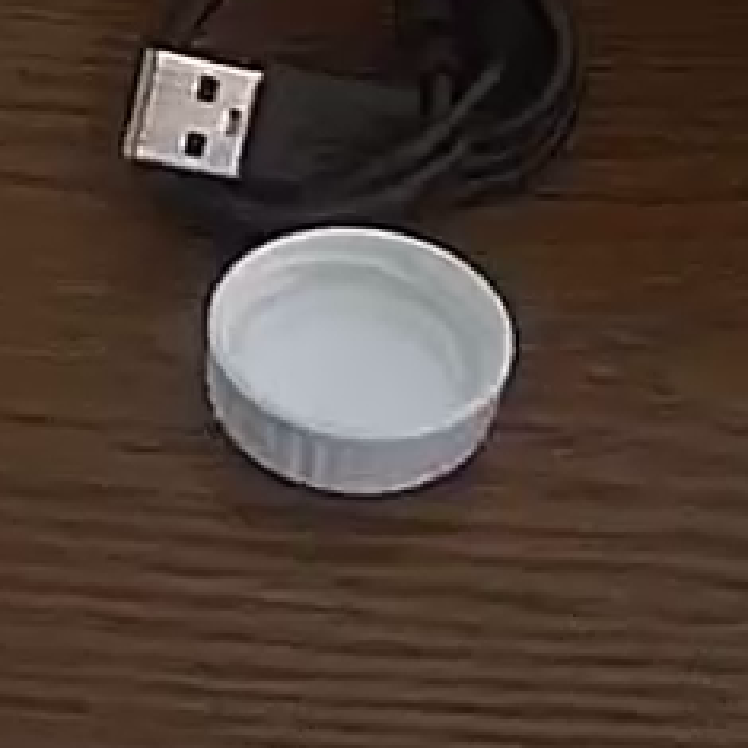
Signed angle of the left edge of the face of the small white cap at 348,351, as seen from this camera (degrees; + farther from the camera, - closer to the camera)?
-11
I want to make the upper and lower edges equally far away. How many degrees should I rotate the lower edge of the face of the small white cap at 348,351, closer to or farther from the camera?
turn it 42° farther from the camera
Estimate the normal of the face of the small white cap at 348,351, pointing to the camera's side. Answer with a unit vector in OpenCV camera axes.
(0.15, -0.66, -0.74)
